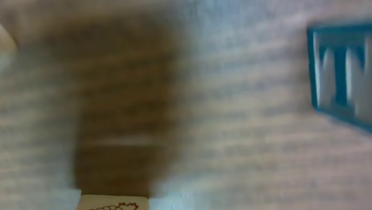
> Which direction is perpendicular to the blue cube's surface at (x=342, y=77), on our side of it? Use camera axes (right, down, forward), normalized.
x=-0.97, y=0.25, z=-0.07
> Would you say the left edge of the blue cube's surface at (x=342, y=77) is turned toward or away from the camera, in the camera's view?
Away
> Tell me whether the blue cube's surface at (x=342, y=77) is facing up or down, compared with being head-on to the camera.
Down
